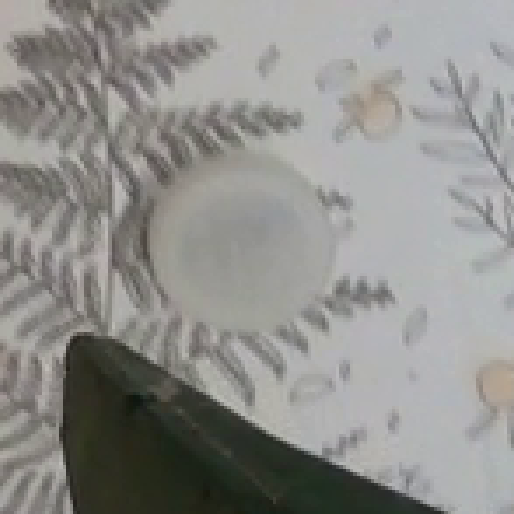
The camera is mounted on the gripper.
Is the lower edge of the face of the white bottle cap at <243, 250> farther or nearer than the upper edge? Farther
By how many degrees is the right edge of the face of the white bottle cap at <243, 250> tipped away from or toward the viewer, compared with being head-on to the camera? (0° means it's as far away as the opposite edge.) 5° away from the viewer
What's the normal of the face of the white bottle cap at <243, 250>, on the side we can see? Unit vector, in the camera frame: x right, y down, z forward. x=0.09, y=0.28, z=-0.96
